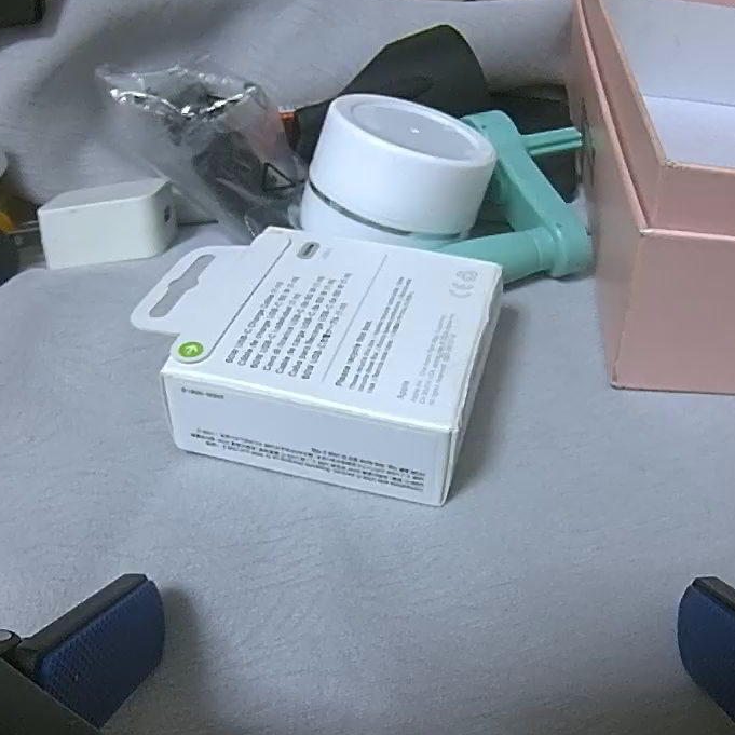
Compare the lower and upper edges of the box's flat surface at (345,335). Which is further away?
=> the upper edge
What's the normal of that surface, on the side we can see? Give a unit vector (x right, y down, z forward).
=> [-0.01, -0.76, -0.65]
